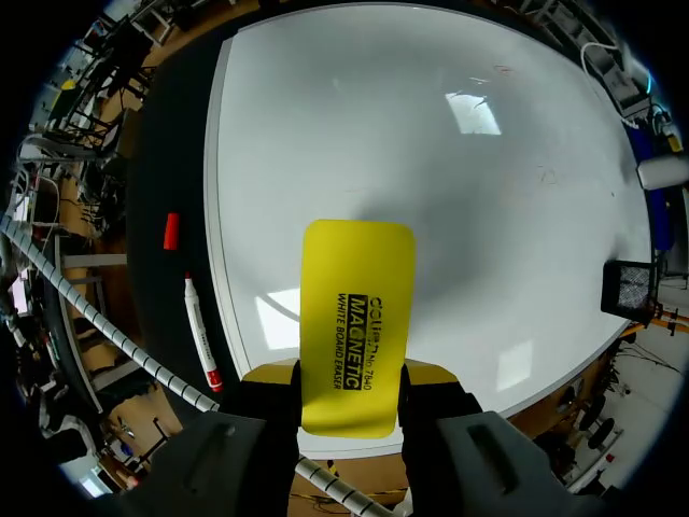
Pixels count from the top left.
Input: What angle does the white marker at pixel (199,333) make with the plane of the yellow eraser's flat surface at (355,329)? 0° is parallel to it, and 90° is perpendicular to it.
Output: 6 degrees
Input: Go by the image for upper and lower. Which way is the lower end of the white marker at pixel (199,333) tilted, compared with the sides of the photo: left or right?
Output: right
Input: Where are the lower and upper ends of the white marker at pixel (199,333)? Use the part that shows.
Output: (218,391) and (187,273)
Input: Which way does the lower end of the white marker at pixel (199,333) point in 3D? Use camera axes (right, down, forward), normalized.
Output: x=0.14, y=0.99, z=0.01
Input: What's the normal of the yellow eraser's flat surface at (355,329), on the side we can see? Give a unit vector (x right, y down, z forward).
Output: x=-0.04, y=-0.09, z=-1.00
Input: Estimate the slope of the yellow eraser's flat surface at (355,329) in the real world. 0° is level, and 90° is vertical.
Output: 7 degrees
